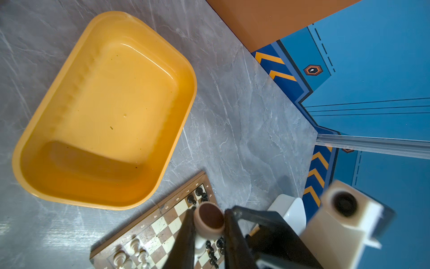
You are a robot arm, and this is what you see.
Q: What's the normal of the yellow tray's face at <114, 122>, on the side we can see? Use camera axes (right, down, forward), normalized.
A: x=0.59, y=0.07, z=-0.81
